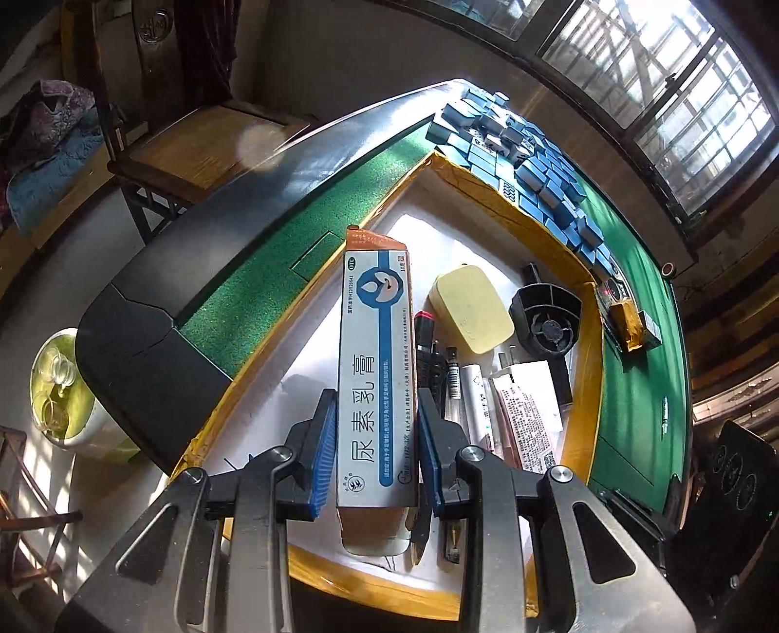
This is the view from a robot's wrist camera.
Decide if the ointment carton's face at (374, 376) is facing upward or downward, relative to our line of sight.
Up.
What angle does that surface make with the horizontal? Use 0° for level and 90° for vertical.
17°.
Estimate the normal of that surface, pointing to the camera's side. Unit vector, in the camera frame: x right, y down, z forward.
x=0.03, y=-0.42, z=-0.90
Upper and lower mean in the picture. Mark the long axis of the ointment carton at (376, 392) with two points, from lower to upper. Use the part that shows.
(379, 555) and (373, 228)
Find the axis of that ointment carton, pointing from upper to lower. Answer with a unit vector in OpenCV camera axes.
x=0.04, y=0.91, z=-0.42
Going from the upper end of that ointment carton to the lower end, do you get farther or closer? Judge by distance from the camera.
Closer.
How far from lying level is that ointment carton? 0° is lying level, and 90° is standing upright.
1°.
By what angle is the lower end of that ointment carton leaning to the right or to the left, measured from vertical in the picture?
1° right.
